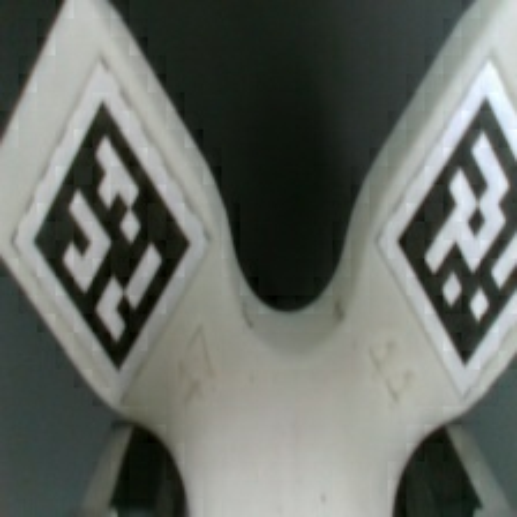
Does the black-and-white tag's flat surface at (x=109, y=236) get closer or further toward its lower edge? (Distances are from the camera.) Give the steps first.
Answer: Normal (right, down, forward): [0.03, 0.34, -0.94]
Result: Further
